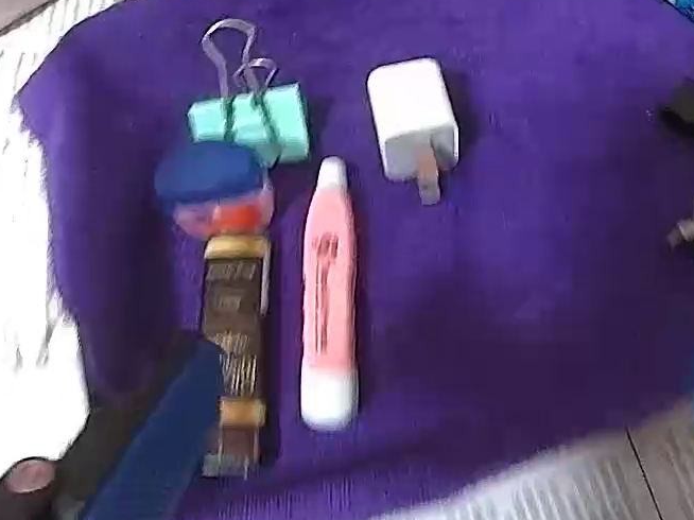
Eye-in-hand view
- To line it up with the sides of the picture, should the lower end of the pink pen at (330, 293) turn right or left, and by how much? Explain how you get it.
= Ends: lower (331, 429); upper (332, 157)
Result: 0 deg.
